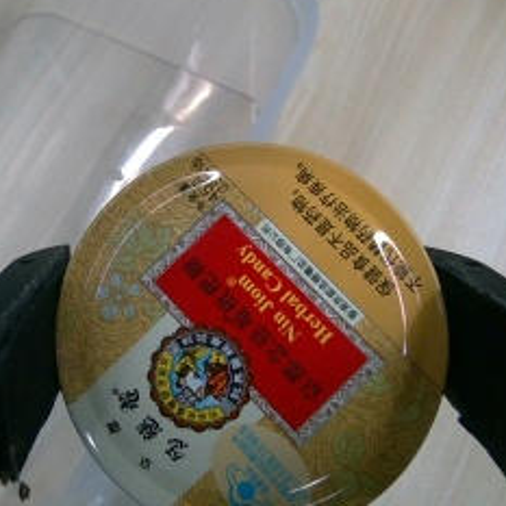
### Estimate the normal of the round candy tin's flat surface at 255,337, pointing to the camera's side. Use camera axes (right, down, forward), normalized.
x=0.07, y=-0.05, z=-1.00

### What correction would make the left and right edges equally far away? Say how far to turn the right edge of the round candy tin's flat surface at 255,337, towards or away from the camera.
turn it towards the camera by 4 deg

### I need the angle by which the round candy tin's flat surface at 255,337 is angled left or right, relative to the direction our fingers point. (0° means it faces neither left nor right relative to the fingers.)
left by 2 deg

